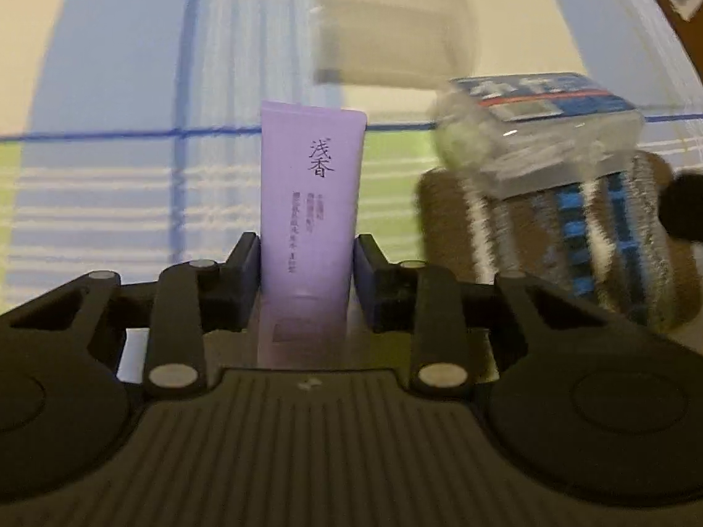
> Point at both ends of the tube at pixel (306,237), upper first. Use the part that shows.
(314,104) and (298,370)
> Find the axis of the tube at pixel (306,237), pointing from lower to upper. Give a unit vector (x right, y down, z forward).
(0.07, -0.95, -0.32)
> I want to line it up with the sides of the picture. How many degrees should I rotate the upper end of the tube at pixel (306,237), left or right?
Turn it 3° left.
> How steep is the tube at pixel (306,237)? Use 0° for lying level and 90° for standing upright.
30°.
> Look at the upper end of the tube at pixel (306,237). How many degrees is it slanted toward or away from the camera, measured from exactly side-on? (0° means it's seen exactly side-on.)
17° toward the camera.
